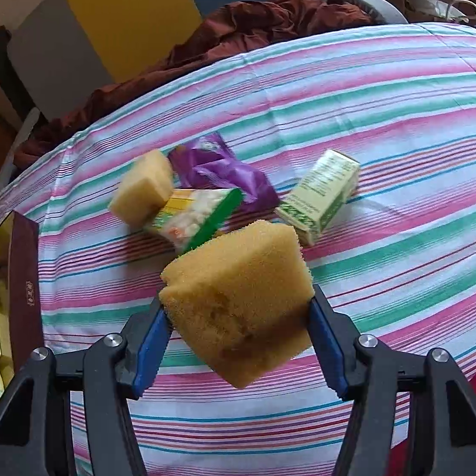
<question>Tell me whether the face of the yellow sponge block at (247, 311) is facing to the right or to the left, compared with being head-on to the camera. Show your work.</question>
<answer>Normal (right, down, forward): x=0.17, y=0.29, z=-0.94
Result: to the right</answer>
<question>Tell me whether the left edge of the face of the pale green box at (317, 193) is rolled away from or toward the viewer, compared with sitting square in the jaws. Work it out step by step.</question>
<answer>Normal (right, down, forward): x=-0.32, y=-0.39, z=-0.87
Line between the fingertips: x=1.00, y=0.00, z=0.00
Result: away from the viewer</answer>
